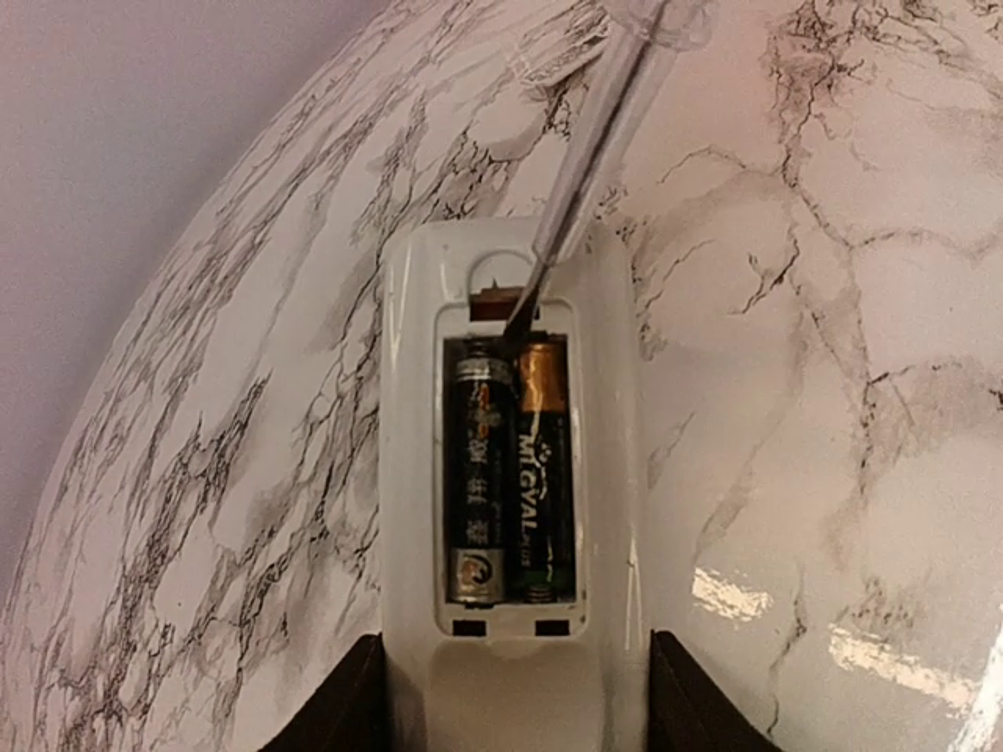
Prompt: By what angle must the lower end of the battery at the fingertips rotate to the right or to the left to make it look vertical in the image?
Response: turn it 1° left

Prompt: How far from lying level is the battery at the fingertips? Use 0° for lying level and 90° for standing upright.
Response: 14°

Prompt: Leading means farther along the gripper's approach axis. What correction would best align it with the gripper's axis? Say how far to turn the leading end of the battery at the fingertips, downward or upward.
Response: turn it 51° down

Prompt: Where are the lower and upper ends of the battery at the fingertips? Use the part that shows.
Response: x=546, y=602 and x=543, y=339

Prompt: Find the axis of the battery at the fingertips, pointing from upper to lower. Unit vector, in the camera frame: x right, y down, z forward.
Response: [-0.01, 0.96, -0.27]

